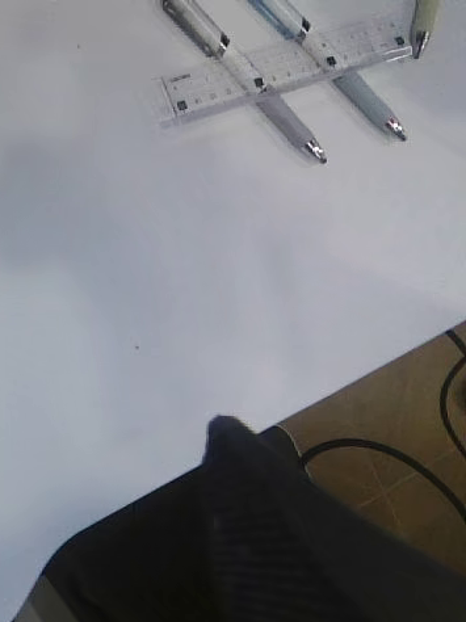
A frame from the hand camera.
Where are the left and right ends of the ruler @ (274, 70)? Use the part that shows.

(156, 107) and (409, 29)

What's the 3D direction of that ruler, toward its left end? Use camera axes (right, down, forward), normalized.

(-0.82, 0.34, -0.46)

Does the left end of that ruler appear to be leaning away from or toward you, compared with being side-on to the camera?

Toward me

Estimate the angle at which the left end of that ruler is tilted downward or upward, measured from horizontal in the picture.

17 degrees downward

